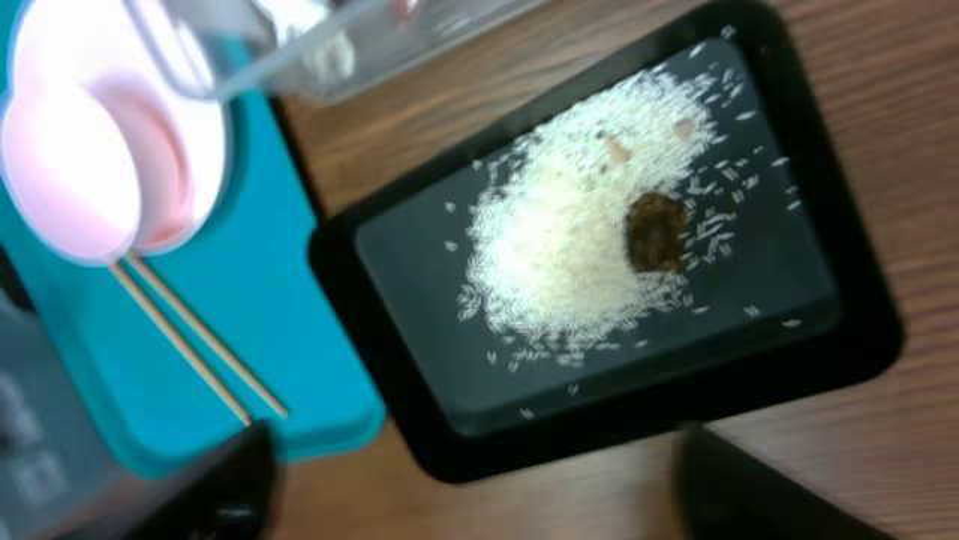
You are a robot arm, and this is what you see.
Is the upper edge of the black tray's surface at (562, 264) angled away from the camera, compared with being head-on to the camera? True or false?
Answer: false
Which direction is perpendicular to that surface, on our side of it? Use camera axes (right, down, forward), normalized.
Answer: x=-0.28, y=0.28, z=-0.92
